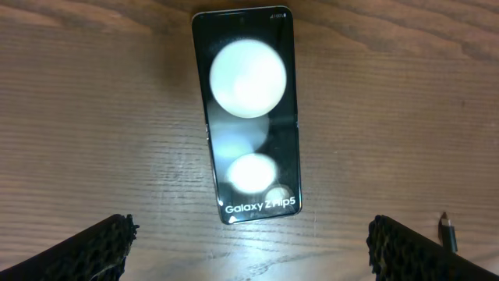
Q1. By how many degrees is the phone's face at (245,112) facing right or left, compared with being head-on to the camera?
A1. 5 degrees right

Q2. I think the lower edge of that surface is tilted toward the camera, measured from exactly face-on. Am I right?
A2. No

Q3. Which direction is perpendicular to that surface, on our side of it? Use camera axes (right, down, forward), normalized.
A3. x=0.10, y=0.25, z=-0.96

